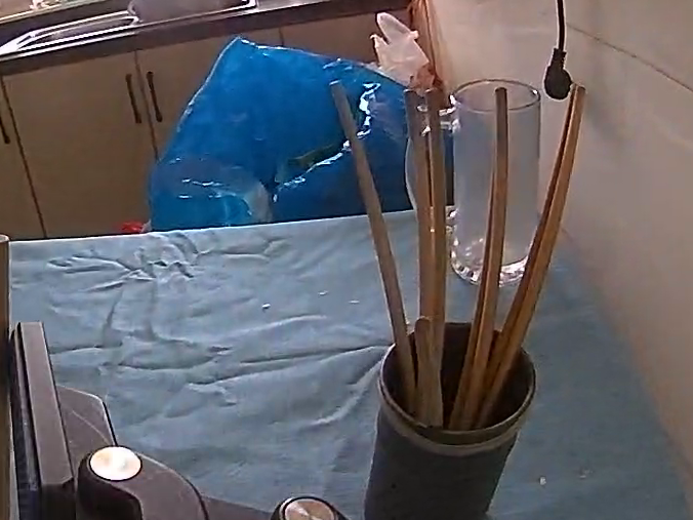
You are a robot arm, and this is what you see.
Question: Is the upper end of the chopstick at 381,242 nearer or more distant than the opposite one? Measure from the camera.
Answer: Nearer

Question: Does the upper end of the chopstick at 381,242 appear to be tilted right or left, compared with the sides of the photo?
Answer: Left

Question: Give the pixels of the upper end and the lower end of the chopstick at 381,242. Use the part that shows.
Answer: 334,82 and 412,405

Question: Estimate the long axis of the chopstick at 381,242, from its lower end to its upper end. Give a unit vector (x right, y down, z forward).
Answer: x=-0.26, y=-0.92, z=-0.28

